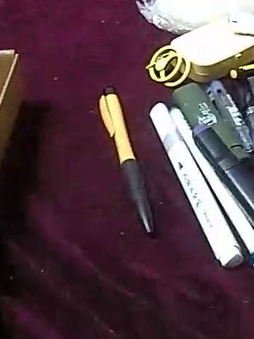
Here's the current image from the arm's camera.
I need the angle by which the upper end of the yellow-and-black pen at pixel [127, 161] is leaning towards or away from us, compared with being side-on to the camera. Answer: 46° away from us
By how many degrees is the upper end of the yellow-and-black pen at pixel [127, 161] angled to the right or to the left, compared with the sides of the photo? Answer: 19° to the left
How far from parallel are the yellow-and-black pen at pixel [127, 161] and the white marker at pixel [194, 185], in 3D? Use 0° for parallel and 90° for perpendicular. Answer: 2°
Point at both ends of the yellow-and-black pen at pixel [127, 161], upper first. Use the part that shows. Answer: [103, 88] and [153, 235]
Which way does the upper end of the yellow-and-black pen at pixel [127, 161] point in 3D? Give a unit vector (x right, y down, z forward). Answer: x=-0.23, y=-0.69, z=0.69
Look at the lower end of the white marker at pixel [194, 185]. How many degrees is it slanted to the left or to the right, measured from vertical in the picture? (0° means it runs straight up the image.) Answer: 27° to the right
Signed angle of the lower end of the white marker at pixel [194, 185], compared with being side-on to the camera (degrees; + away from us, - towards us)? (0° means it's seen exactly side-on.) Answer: -40
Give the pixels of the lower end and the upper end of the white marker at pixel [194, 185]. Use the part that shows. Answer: [235, 266] and [154, 105]
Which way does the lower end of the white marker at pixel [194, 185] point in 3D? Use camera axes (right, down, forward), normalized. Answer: x=0.26, y=0.68, z=-0.68
